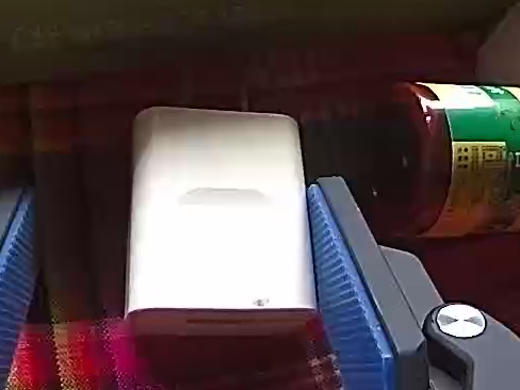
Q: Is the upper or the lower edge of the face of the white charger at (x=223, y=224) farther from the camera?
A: The upper edge
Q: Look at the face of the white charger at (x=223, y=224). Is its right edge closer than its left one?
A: No
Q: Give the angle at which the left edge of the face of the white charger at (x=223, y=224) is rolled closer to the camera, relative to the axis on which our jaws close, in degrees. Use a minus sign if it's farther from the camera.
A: 5
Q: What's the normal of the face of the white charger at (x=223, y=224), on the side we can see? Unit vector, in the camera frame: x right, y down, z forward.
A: (0.21, -0.41, -0.89)
